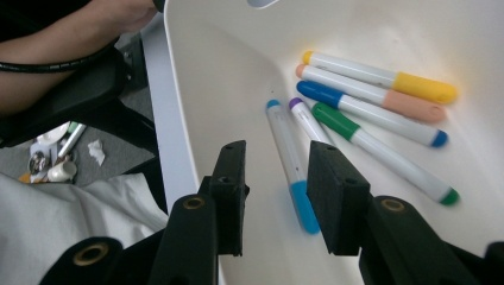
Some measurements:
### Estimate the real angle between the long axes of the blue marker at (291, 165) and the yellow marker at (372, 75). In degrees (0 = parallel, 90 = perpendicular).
47°.

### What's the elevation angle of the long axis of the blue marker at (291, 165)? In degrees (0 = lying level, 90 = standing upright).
6°.

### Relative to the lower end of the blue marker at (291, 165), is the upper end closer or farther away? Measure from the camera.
Farther away.

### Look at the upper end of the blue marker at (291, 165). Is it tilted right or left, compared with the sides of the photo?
Left.

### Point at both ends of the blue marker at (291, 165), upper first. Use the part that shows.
(272, 100) and (312, 234)

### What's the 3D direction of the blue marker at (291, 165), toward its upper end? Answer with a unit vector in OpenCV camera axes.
(-0.21, -0.89, 0.40)

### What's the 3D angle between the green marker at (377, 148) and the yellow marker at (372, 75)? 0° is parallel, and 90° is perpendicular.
15°.

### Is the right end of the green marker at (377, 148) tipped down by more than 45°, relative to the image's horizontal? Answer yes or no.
No.

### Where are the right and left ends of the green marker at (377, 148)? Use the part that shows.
(454, 202) and (314, 105)

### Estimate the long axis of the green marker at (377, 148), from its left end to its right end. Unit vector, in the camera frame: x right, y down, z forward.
(0.73, 0.60, -0.33)

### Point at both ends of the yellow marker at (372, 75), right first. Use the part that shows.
(456, 96) and (303, 57)

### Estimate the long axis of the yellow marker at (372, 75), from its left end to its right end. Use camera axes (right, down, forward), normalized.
(0.82, 0.37, -0.43)

